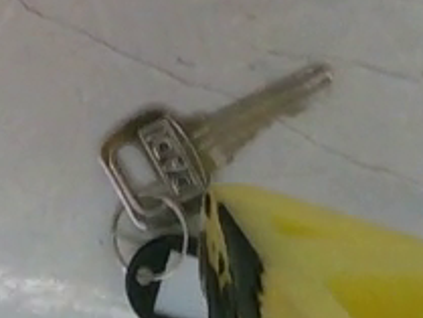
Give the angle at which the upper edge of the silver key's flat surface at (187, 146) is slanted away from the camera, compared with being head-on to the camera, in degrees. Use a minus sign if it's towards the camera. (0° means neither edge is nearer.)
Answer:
-15
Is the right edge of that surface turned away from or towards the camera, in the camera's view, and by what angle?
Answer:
0 degrees.
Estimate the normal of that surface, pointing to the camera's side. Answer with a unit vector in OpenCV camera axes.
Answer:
[0.03, 0.27, -0.96]
